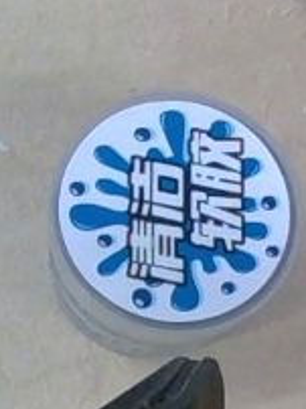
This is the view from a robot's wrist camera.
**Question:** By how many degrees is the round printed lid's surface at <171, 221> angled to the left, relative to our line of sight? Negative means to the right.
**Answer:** -7

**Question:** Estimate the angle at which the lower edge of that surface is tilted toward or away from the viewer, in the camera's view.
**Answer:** 12 degrees toward the viewer

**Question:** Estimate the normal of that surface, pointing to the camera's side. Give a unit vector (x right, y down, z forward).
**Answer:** (0.10, -0.23, -0.97)

